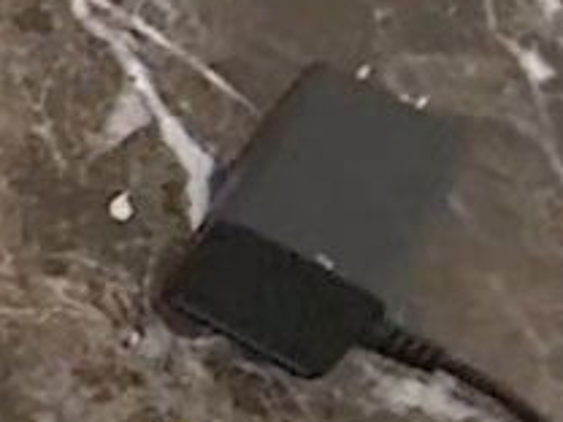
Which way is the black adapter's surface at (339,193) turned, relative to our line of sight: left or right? right
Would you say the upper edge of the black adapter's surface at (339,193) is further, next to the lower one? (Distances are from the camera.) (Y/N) Y
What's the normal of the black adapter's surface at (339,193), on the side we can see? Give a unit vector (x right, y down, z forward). x=0.45, y=-0.59, z=-0.67
